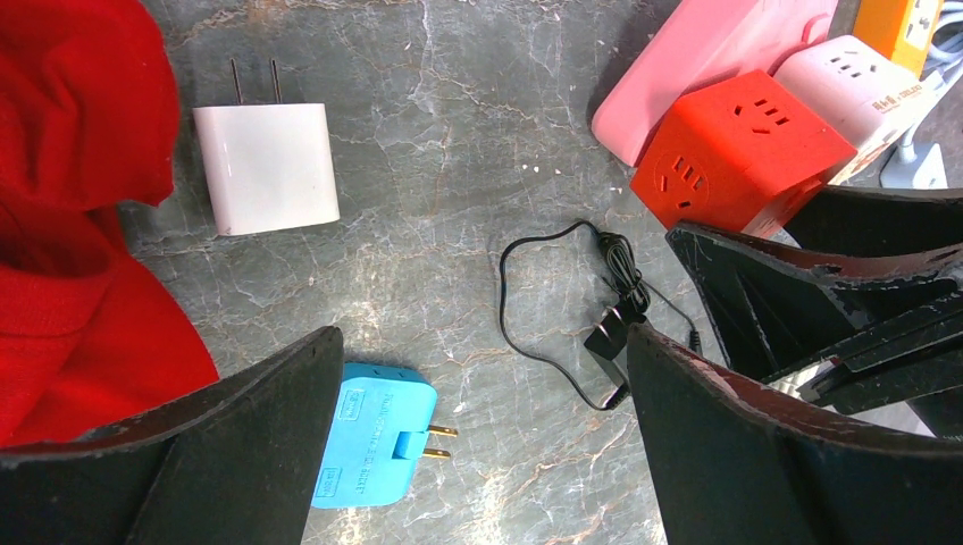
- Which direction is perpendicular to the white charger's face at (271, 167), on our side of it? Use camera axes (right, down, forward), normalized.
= (0.51, 0.22, -0.83)
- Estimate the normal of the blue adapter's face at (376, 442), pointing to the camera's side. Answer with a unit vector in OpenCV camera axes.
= (0.49, 0.25, -0.83)
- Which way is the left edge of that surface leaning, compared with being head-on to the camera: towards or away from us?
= towards us
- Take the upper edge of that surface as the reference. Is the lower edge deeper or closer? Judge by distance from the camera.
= deeper
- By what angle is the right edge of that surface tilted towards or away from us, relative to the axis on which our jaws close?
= away from us by 30 degrees
